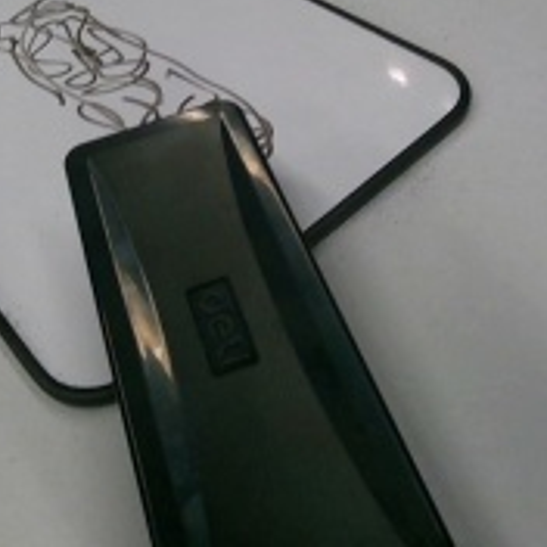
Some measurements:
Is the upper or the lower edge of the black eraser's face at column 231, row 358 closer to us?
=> The lower edge.
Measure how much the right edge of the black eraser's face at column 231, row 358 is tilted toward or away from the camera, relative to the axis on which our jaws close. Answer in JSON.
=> {"direction": "toward", "degrees": 9}
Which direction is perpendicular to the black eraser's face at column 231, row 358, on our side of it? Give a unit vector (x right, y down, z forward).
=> (-0.06, -0.51, -0.86)
